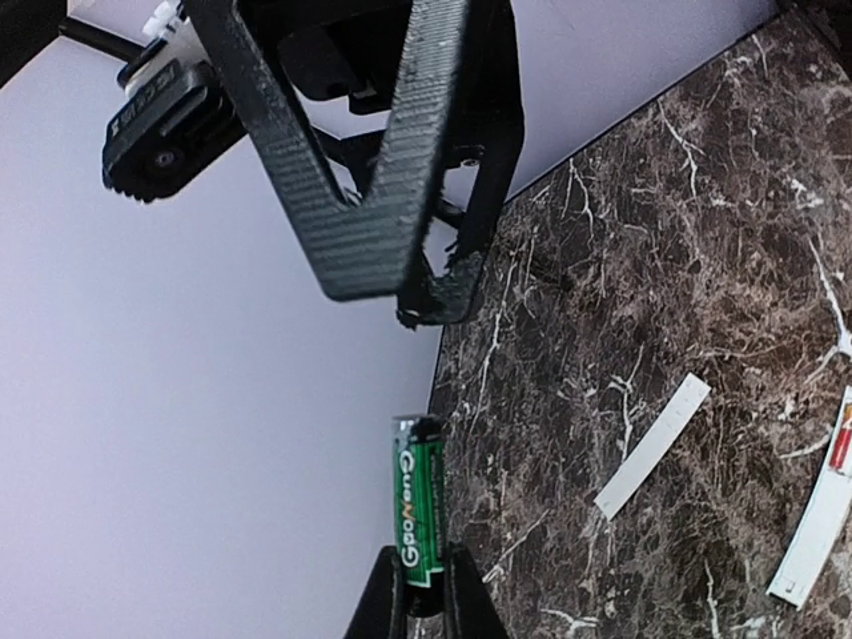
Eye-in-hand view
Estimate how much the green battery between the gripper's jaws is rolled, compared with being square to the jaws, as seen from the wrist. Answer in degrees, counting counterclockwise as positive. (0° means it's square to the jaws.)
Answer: 1
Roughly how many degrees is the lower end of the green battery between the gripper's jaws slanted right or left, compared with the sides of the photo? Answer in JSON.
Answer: {"direction": "right", "degrees": 2}
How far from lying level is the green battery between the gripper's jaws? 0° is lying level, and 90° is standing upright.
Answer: 22 degrees.
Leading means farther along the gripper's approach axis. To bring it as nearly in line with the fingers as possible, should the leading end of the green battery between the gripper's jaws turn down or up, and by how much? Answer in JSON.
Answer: {"turn": "down", "degrees": 60}
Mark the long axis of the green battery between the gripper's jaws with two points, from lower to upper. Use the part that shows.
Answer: (423, 610) and (416, 415)
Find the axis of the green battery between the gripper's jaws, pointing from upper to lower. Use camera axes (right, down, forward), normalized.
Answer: x=0.04, y=0.99, z=-0.12
